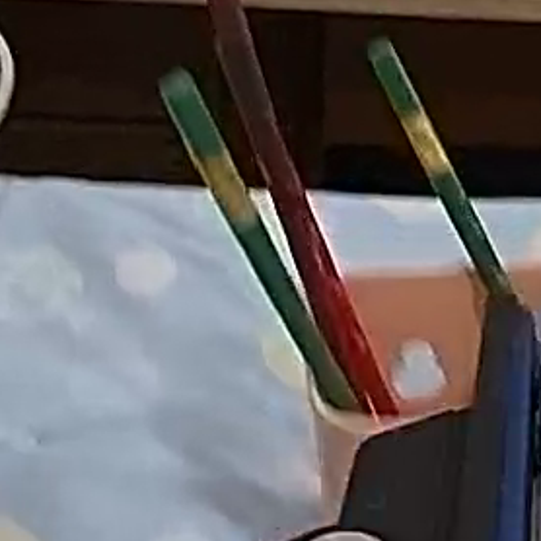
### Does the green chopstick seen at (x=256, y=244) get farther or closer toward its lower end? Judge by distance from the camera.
Farther.

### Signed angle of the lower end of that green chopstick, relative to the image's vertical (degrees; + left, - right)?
-28

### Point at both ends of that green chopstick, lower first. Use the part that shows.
(x=348, y=414) and (x=169, y=72)

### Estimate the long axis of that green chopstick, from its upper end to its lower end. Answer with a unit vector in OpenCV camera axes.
x=0.37, y=0.70, z=0.61

